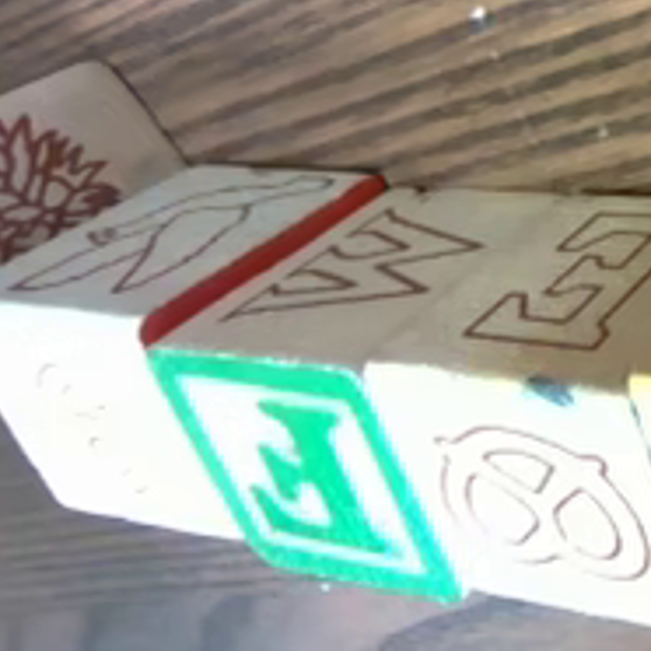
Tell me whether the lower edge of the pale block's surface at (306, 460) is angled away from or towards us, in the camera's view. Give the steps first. Normal (right, down, forward): x=-0.70, y=0.56, z=-0.45
Result: away
